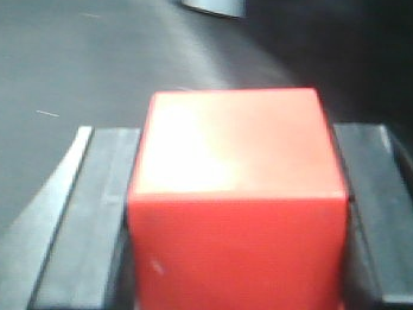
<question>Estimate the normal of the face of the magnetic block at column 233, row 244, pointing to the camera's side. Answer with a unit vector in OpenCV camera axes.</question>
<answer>[-0.03, 0.44, -0.90]</answer>
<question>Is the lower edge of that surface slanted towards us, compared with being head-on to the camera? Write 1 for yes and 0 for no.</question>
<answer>0</answer>
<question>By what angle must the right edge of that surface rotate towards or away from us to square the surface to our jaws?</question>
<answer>Turn it away from us by 1°.</answer>
